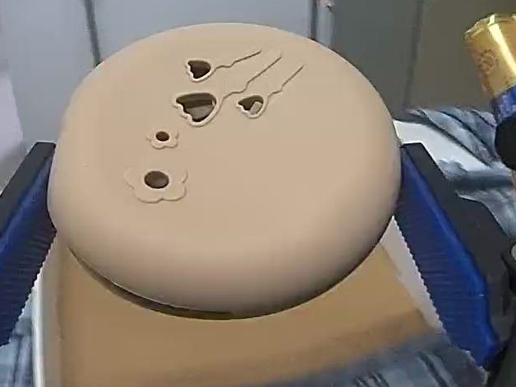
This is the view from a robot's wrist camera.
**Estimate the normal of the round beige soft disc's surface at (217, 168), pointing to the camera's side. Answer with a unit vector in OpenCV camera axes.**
[0.06, -0.55, -0.83]

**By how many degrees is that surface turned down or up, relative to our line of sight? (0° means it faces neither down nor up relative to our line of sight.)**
up by 36 deg

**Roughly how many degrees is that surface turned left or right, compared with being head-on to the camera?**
0 deg

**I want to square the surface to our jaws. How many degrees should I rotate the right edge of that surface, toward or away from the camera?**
0 deg

